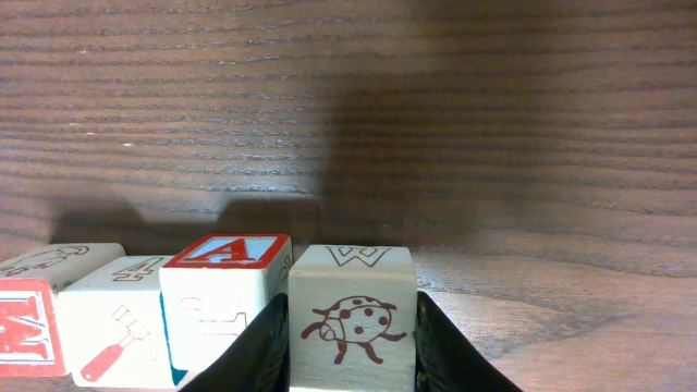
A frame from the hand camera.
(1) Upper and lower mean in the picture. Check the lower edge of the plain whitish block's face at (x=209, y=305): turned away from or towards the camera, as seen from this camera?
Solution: Away
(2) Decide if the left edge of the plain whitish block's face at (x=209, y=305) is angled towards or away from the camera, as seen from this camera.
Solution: Away
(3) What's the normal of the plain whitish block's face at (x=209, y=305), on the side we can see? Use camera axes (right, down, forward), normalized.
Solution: (-0.10, 0.19, -0.98)
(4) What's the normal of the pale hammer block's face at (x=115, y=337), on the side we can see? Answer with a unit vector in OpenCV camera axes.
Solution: (-0.06, 0.19, -0.98)
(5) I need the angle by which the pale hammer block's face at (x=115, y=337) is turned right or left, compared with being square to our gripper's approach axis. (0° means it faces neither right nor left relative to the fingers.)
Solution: 4° left
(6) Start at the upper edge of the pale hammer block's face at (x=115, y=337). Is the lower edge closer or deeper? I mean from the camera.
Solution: Deeper
